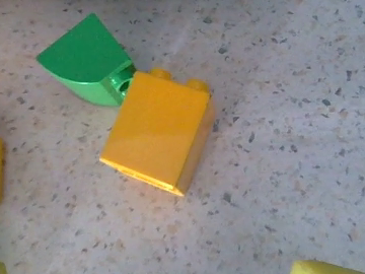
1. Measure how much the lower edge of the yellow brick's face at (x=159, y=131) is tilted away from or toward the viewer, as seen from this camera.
14° toward
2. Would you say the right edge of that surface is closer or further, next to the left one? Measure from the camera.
closer
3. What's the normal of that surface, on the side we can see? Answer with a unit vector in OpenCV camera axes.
x=-0.11, y=-0.23, z=-0.97
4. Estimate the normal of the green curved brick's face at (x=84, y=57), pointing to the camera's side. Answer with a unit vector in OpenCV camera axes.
x=-0.11, y=-0.22, z=-0.97
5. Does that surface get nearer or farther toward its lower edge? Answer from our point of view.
nearer
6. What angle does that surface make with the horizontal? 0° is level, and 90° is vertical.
0°
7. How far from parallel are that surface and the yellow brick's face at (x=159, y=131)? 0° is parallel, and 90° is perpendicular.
1°
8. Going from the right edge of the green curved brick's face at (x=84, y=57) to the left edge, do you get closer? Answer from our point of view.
no
